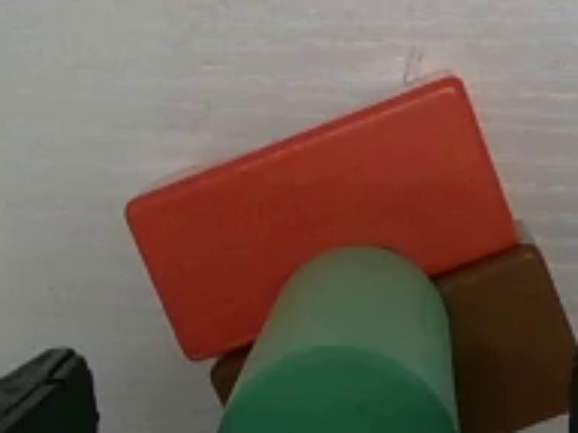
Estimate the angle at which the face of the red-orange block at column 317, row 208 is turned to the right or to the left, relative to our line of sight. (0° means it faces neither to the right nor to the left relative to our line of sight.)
4° to the left
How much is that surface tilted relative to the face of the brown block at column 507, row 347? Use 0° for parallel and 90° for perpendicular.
1°
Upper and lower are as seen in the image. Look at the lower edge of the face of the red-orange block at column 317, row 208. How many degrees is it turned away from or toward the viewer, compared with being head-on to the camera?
9° away from the viewer
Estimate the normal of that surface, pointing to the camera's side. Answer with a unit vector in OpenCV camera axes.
(-0.09, 0.17, -0.98)
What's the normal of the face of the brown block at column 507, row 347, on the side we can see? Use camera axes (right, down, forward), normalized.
(-0.10, 0.19, -0.98)
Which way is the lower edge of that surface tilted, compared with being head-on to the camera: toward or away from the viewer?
away from the viewer
